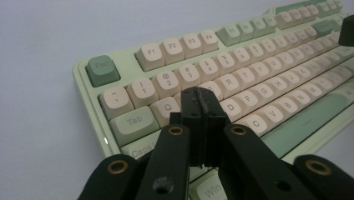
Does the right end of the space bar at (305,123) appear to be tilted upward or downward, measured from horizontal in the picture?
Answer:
Up
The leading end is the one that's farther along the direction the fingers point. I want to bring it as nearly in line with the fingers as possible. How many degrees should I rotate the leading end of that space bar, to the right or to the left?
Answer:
Turn it 59° left
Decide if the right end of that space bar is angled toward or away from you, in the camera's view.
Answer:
Away
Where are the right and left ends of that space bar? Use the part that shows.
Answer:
(348,93) and (269,149)
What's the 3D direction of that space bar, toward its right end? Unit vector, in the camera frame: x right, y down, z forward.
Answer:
(0.85, -0.34, 0.41)
